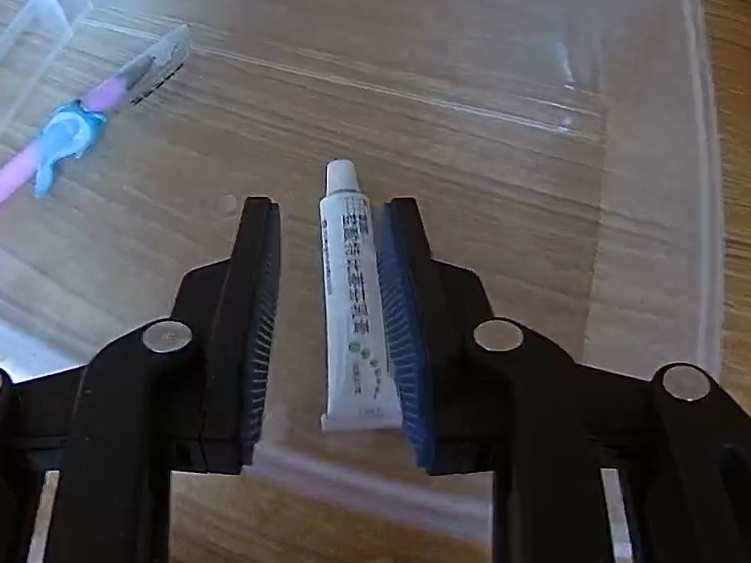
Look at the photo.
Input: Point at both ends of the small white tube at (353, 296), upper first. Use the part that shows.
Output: (341, 160) and (366, 430)
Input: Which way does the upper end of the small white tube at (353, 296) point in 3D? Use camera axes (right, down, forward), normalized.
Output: x=-0.11, y=-0.96, z=0.27
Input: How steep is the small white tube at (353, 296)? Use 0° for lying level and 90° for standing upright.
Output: 5°
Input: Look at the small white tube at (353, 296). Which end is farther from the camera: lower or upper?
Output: The upper end
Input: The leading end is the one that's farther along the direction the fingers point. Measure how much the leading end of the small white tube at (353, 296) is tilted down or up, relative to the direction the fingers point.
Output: Up by 39°
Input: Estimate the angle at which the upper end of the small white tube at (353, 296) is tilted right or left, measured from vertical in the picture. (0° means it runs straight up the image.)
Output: Left by 5°
